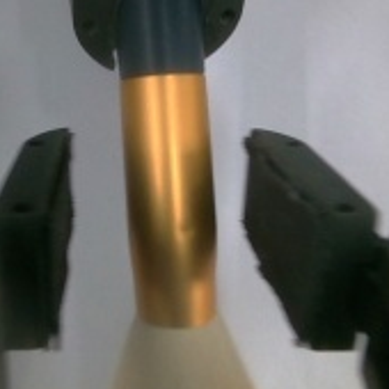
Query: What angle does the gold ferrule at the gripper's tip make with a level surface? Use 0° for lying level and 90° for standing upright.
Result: 11°
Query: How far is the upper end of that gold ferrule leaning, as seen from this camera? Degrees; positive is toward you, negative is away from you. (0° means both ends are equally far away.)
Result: 12
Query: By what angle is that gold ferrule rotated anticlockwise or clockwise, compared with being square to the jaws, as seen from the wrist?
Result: 6° anticlockwise
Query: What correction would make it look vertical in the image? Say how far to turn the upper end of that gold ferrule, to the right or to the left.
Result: turn it 5° right
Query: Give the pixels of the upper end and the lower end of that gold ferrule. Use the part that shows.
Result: column 159, row 75 and column 181, row 326
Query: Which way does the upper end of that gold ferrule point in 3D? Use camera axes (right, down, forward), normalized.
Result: x=-0.07, y=-0.98, z=-0.20
